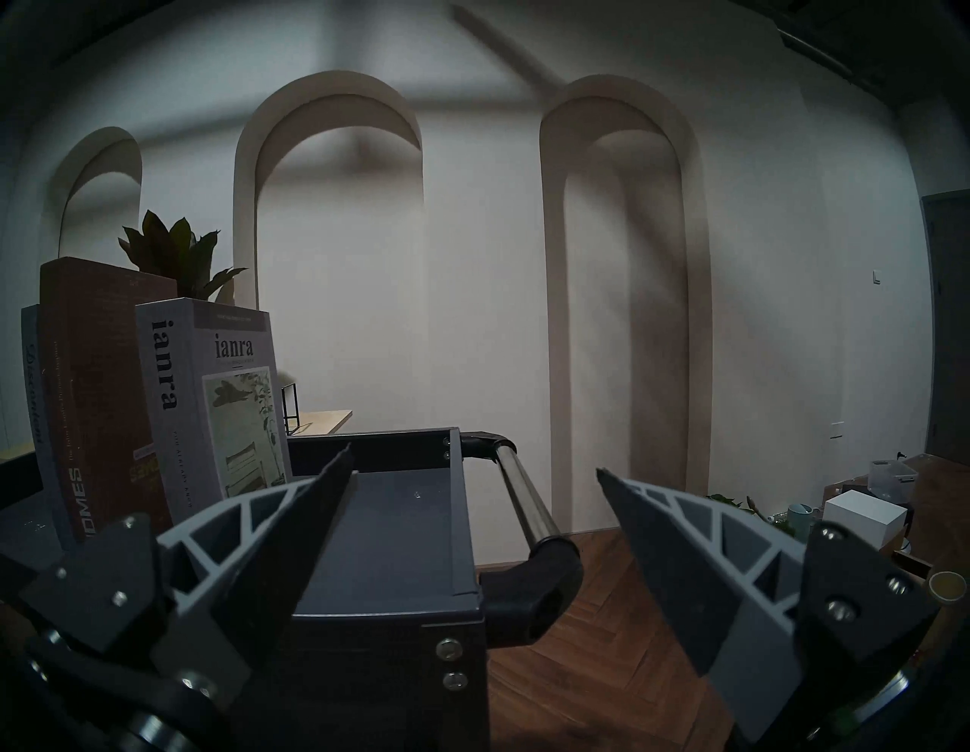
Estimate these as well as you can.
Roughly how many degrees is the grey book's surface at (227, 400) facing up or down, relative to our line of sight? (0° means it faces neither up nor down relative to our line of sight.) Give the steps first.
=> Normal (right, down, forward): (0.99, -0.08, 0.13)
Result: 8 degrees up.
